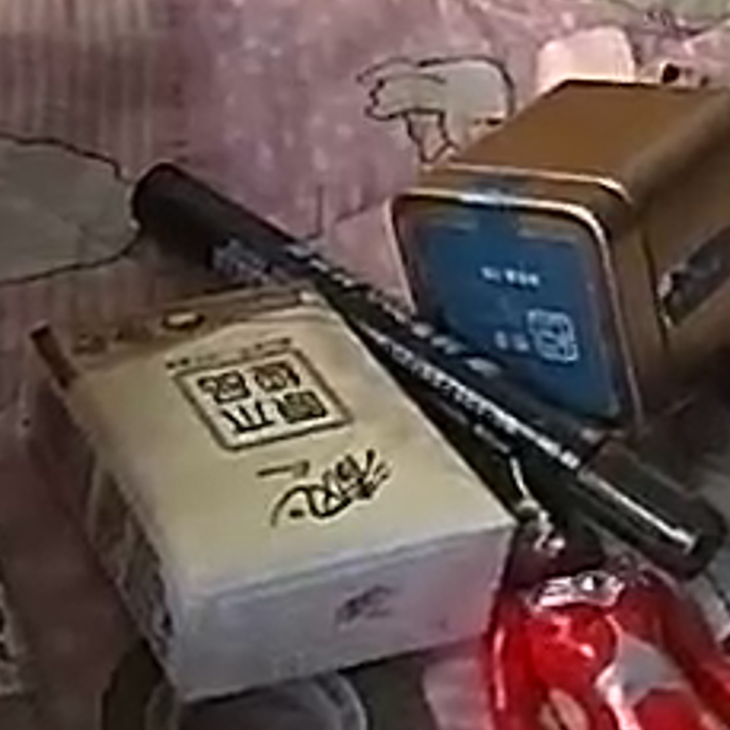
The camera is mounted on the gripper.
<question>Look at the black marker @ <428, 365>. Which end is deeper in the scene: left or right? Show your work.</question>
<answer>Ends: left <145, 170>; right <709, 565>
Axis, right to left (right, down, forward): (-0.72, -0.52, 0.46)
Result: Left.</answer>
